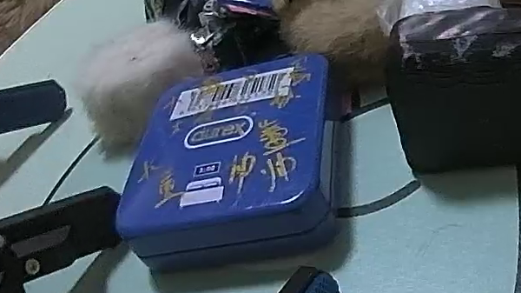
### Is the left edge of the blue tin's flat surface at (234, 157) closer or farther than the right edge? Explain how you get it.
Normal (right, down, forward): x=-0.37, y=-0.69, z=-0.62
Result: Farther

